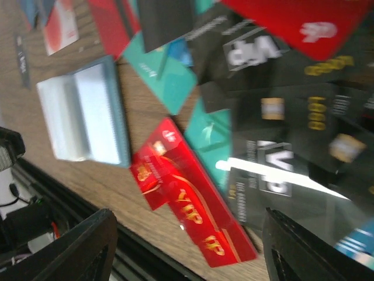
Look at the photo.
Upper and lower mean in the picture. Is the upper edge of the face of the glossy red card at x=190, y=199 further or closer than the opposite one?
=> closer
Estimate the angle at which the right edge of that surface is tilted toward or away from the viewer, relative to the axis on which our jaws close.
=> toward the viewer by 41 degrees
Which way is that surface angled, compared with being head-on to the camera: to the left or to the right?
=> to the left
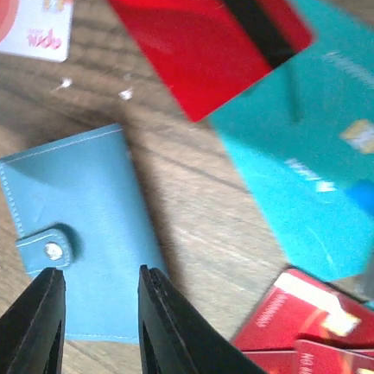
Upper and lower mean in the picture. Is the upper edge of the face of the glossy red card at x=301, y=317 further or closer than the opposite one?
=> closer
